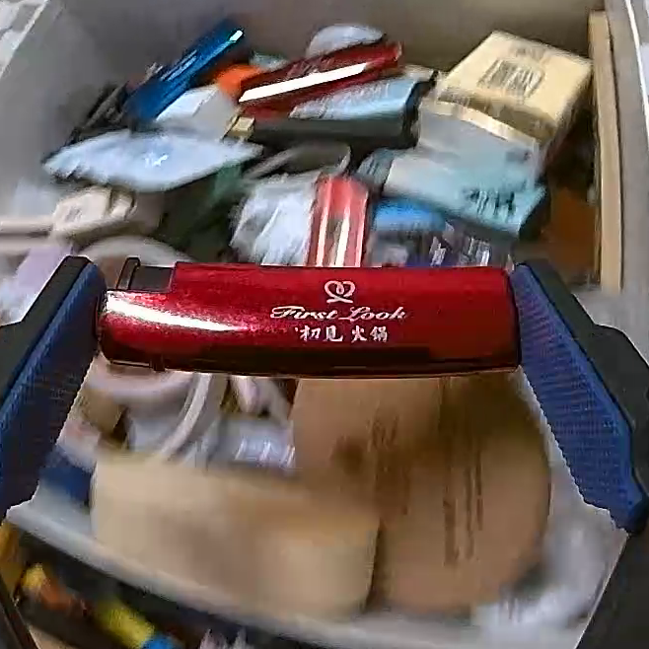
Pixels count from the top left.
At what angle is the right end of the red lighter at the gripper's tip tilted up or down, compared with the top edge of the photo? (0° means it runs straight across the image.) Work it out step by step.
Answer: Ends: right (518, 324); left (99, 307)
Result: down by 2 degrees
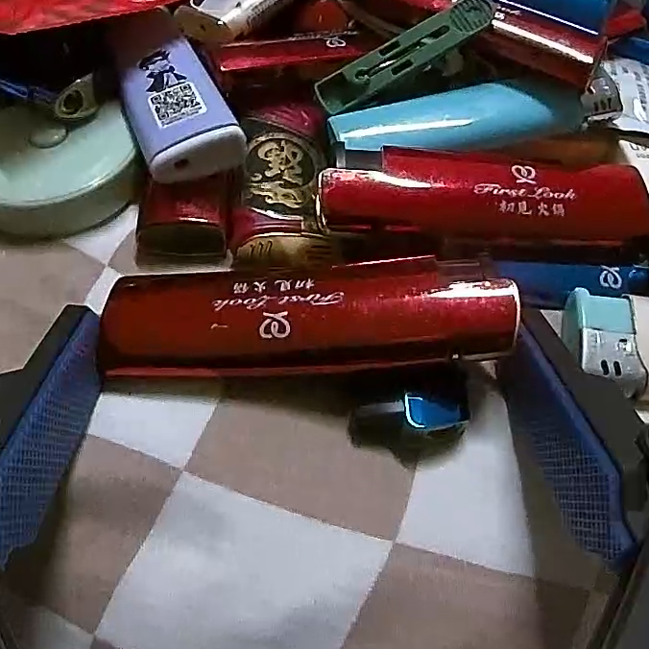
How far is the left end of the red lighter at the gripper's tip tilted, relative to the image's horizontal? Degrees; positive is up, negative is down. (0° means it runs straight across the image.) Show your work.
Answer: Ends: left (96, 330); right (519, 299)
Result: -4
